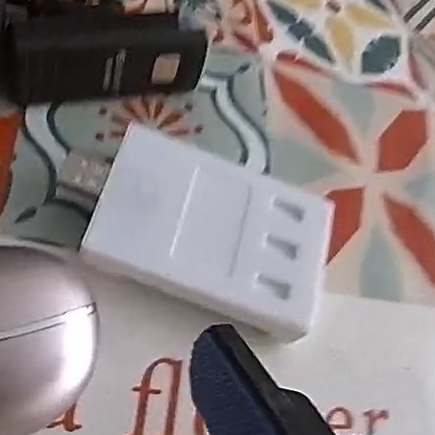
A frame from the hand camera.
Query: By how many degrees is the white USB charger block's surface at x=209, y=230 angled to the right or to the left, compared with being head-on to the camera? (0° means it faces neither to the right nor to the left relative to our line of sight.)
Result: Right by 20 degrees.
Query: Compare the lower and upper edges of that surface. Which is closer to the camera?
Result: Lower.
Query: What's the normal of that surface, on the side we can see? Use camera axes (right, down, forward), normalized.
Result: (0.33, -0.44, -0.84)
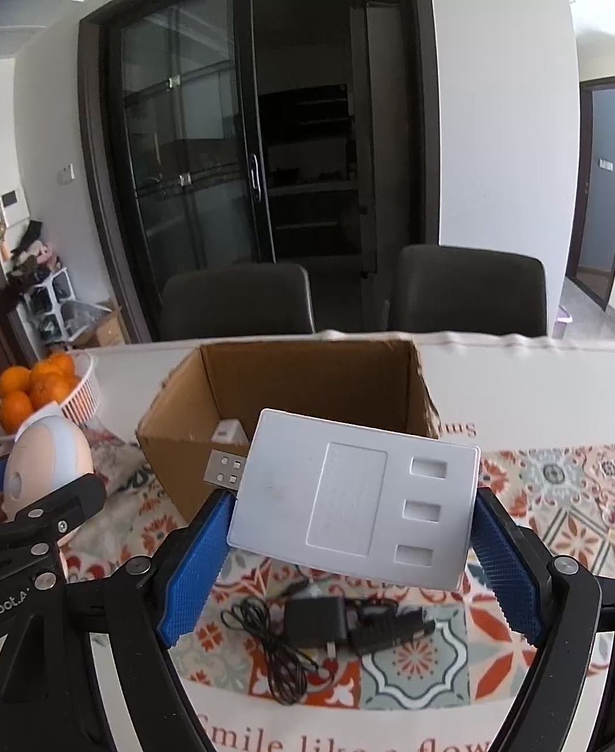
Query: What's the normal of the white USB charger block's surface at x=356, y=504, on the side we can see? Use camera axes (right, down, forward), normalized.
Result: (-0.15, -0.42, -0.89)
